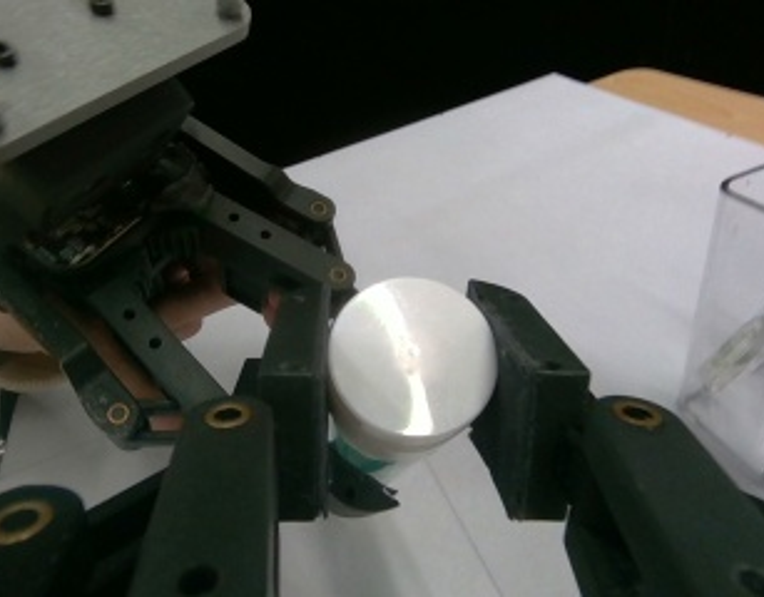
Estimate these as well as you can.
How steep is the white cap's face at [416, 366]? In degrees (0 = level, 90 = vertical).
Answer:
29°
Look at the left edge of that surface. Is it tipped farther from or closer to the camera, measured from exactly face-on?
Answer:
Closer to the camera
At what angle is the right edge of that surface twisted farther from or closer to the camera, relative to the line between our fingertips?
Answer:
Farther from the camera by 3°
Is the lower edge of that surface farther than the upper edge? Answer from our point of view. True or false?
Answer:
False
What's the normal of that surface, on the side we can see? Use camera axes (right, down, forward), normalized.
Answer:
[0.11, -0.46, -0.88]
